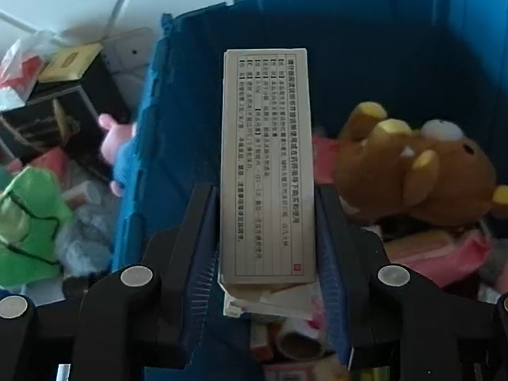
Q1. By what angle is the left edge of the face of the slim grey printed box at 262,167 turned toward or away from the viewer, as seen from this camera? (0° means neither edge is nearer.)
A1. 4 degrees toward the viewer.

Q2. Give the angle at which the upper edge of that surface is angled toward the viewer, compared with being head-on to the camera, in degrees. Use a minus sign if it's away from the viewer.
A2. -16

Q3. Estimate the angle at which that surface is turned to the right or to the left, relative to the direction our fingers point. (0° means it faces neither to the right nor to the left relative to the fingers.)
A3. 5 degrees to the right.

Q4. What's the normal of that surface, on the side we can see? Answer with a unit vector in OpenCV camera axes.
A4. [0.04, -0.21, -0.98]

